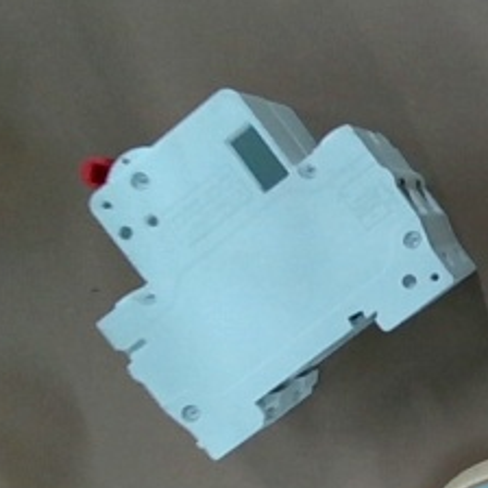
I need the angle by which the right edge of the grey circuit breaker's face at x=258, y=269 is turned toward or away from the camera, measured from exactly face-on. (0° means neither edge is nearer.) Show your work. Normal (right, down, forward): [-0.40, 0.05, -0.92]
Result: toward the camera by 23°
